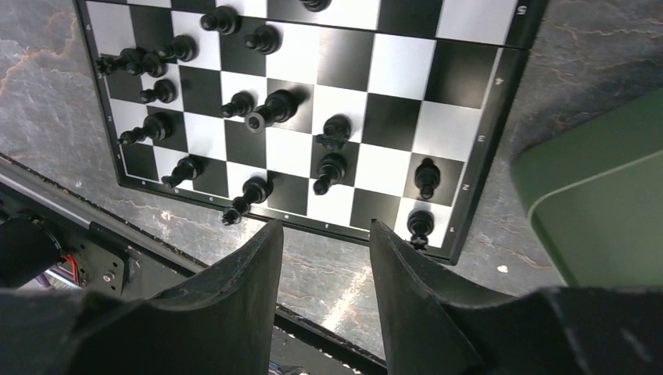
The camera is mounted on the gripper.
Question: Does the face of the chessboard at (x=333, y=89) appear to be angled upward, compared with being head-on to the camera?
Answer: no

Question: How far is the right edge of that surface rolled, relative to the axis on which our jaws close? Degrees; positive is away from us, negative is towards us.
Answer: -16

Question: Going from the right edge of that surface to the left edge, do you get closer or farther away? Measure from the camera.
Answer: farther away

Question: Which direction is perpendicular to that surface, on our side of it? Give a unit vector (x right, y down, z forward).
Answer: (-0.26, 0.45, -0.86)

